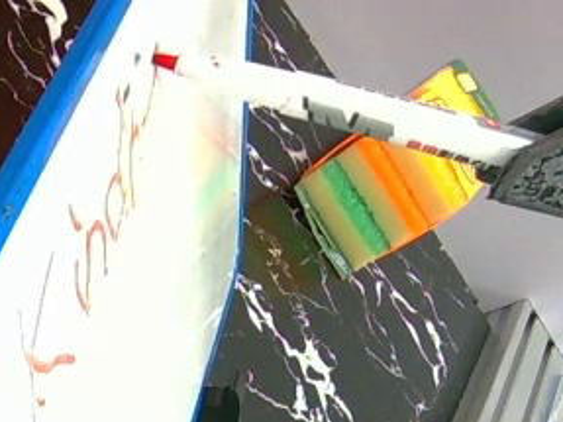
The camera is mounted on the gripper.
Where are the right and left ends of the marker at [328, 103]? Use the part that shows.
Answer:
[528, 155] and [153, 56]
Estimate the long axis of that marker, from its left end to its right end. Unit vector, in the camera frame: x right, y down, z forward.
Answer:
(0.92, 0.32, 0.21)
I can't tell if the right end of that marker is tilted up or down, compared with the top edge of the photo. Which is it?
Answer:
down
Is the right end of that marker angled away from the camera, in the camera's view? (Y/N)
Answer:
Y
